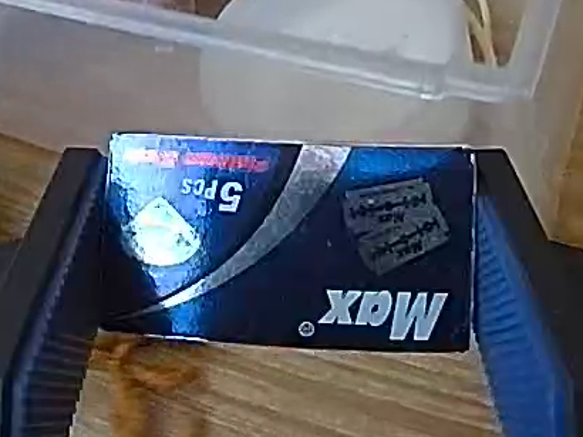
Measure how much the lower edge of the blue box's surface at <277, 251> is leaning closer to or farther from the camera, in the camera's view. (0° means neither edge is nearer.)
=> Farther by 2°.
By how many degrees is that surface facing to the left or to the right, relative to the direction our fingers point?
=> Left by 3°.
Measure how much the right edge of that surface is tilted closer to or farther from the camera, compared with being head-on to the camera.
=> Closer by 2°.
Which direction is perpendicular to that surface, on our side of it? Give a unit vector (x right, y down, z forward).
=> [-0.03, -0.01, -1.00]
